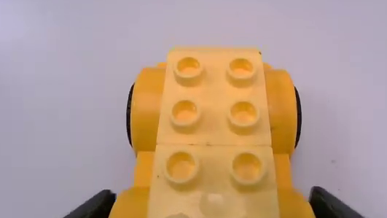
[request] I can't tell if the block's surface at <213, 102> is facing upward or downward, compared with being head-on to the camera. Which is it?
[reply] up
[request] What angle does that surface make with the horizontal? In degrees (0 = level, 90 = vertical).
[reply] 3°
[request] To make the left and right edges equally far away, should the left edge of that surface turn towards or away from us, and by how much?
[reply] 0°
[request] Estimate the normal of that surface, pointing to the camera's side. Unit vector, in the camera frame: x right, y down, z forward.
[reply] x=-0.06, y=-0.50, z=-0.86
